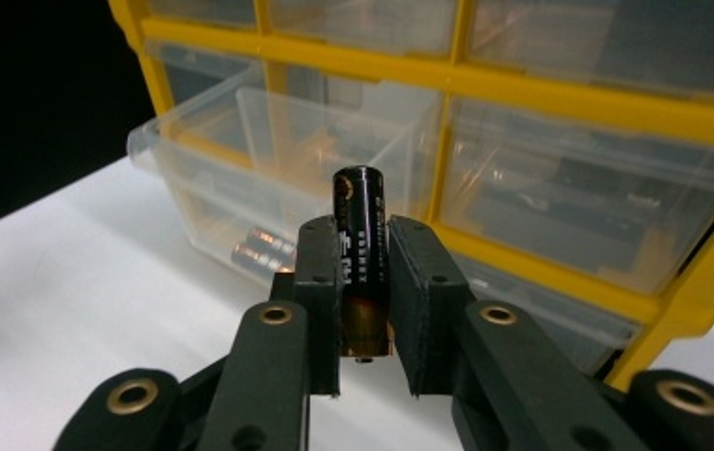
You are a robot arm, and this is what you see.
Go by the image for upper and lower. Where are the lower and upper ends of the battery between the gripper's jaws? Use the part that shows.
367,359 and 359,165
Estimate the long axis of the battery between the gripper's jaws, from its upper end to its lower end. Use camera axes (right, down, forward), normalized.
(0.04, 0.97, -0.23)
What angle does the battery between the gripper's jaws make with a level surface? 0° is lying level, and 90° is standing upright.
36 degrees
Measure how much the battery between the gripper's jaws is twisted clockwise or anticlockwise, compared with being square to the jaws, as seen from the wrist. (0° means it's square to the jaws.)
anticlockwise by 2 degrees
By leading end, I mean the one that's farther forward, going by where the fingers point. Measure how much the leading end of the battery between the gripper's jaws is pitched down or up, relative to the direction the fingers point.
up by 58 degrees
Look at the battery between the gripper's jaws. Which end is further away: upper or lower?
upper
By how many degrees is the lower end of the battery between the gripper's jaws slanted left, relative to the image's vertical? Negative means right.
-2
